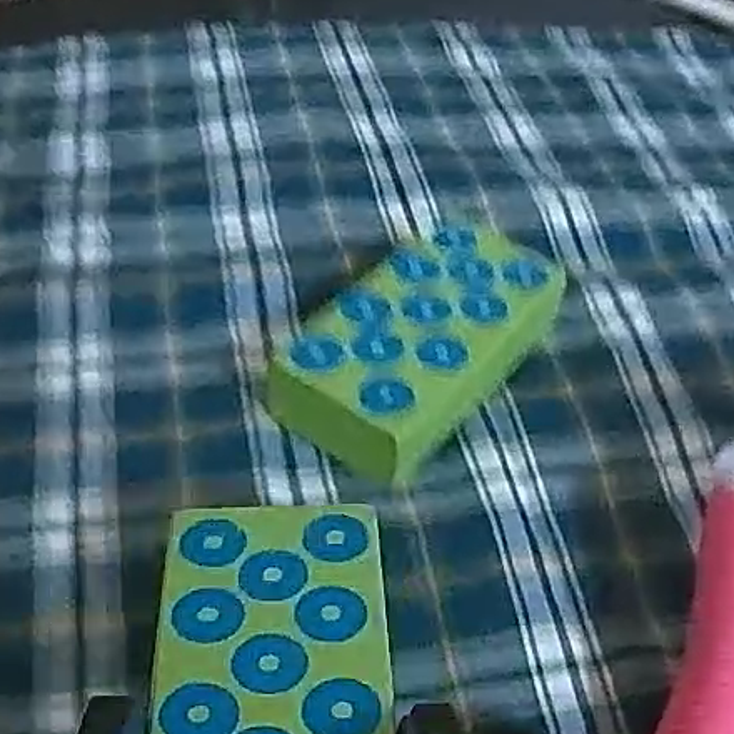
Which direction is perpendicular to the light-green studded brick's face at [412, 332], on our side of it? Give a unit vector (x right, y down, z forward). x=0.09, y=-0.70, z=-0.71
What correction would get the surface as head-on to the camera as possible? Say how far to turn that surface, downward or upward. Turn it downward by 47°.
